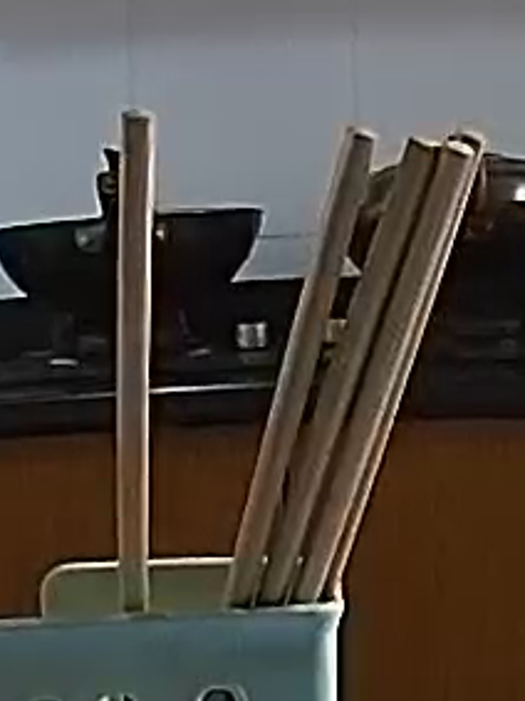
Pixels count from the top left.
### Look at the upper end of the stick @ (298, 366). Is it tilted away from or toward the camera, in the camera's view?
toward the camera

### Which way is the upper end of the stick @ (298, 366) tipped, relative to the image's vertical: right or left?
right

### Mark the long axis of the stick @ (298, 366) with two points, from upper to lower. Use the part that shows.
(364, 128) and (236, 606)

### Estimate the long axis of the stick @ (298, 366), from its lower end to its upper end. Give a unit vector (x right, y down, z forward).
x=0.22, y=-0.89, z=-0.39

